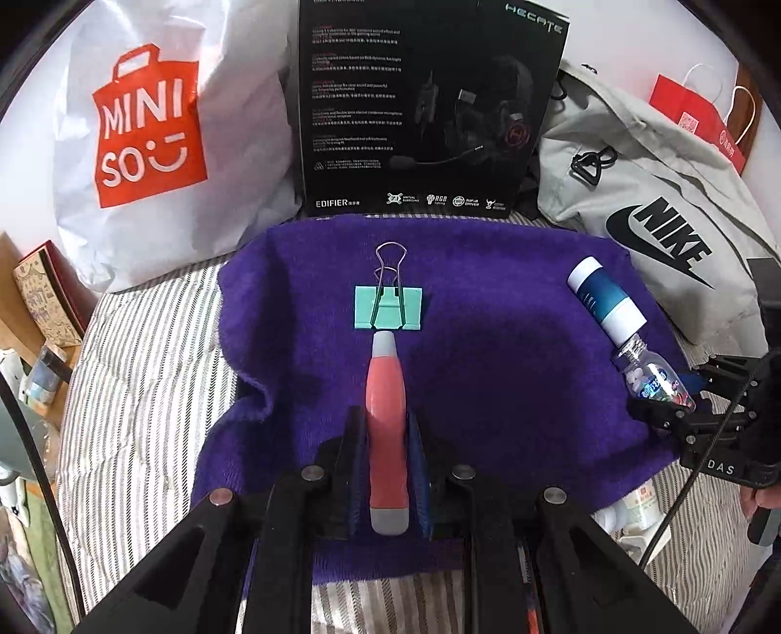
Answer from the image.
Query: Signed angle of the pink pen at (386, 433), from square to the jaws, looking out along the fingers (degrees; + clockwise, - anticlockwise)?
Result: -2
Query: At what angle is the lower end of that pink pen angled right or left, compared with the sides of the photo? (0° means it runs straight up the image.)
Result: Right by 1°.
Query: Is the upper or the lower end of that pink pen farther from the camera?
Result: The upper end.
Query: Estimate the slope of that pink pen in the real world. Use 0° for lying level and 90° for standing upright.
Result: 5°.
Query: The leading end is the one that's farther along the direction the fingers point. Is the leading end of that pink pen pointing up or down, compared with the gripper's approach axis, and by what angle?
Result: Up by 47°.
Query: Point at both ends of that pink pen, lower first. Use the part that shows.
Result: (389, 535) and (384, 331)
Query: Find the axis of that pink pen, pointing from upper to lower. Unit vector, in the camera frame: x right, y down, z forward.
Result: (0.03, 0.85, -0.52)
